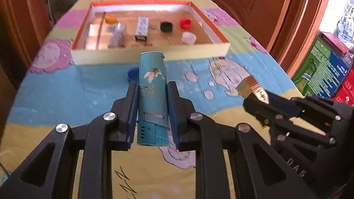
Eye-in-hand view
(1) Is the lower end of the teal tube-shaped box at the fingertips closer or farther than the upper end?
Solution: Closer.
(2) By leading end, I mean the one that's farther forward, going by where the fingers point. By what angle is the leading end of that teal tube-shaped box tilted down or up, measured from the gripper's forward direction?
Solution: 32 degrees up.
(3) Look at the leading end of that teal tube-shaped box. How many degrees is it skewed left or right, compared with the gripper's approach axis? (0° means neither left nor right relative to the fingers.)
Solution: 1 degree left.
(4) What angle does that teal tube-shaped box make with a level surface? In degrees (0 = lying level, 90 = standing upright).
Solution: 12 degrees.
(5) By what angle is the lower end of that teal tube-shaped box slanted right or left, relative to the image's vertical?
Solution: 1 degree right.
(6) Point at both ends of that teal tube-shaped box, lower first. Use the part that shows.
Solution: (152, 146) and (151, 51)
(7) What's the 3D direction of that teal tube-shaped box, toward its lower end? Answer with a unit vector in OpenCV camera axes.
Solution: x=0.10, y=0.92, z=-0.38
